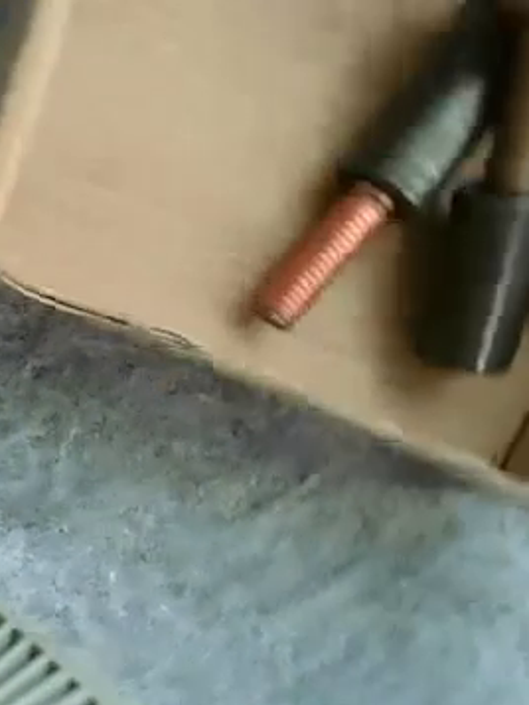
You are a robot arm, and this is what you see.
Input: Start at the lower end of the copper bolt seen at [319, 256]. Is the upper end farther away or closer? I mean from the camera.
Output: Farther away.
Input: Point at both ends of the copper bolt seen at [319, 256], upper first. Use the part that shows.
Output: [380, 190] and [262, 318]
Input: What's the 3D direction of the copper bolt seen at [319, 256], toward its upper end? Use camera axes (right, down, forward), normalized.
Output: (0.59, -0.70, 0.41)
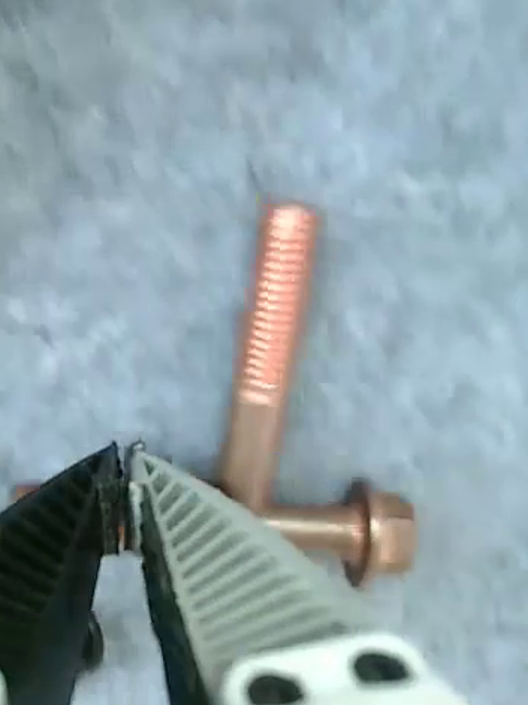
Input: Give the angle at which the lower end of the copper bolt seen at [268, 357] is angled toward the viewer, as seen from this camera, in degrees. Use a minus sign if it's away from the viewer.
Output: -30
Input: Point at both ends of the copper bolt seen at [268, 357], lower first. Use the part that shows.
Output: [241, 508] and [295, 203]
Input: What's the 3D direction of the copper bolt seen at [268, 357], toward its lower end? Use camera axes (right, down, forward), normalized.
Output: (-0.15, 0.87, 0.47)
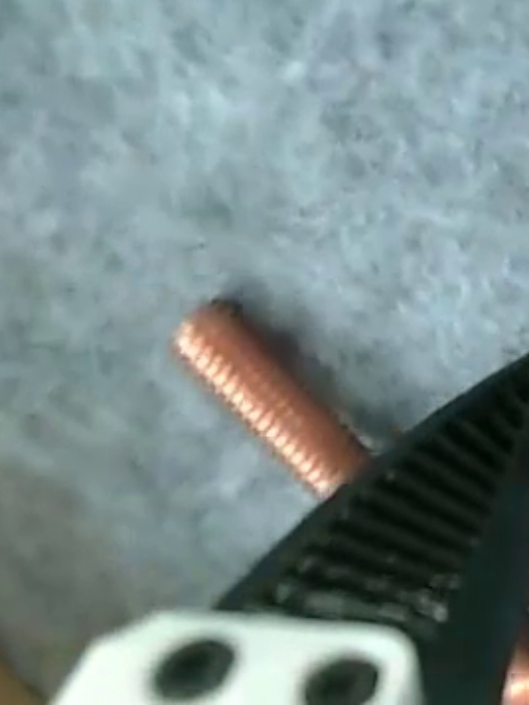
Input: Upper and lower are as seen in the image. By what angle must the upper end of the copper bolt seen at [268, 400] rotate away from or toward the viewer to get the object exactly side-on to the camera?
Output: Turn it toward the viewer by 2°.
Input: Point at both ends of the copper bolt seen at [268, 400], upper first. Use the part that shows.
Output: [188, 318] and [346, 480]
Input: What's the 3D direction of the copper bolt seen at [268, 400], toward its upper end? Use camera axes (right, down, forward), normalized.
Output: (-0.67, -0.74, 0.07)
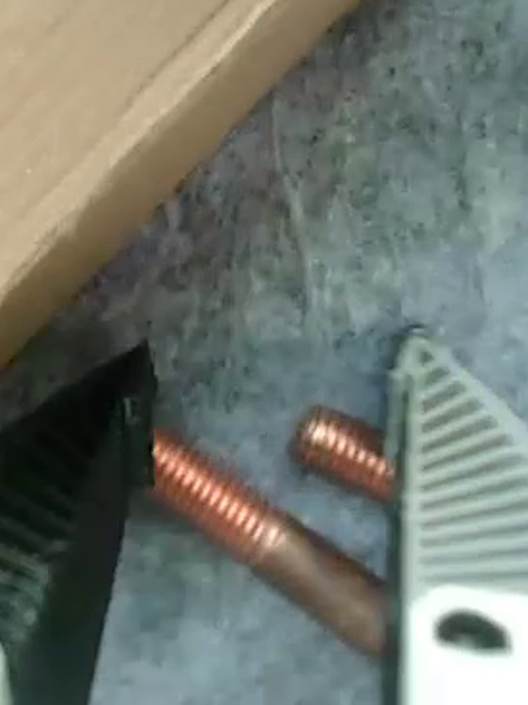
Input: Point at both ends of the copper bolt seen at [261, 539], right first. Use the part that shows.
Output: [392, 634] and [141, 451]
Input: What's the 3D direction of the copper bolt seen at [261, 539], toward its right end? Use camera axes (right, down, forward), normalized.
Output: (0.82, 0.57, -0.01)
